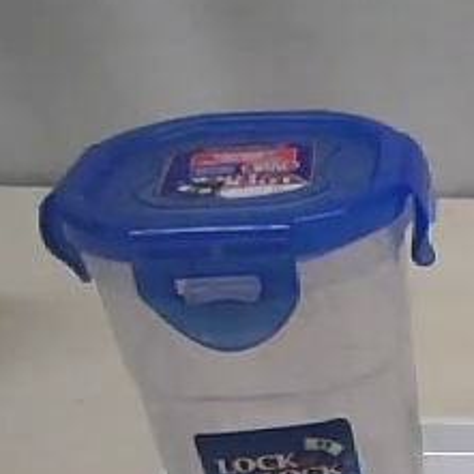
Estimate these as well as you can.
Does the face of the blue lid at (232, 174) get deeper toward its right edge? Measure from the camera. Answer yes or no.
no
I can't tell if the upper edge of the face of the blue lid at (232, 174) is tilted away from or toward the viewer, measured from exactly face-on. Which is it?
away
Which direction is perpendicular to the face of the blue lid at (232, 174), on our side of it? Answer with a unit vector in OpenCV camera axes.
[-0.18, -0.90, -0.39]
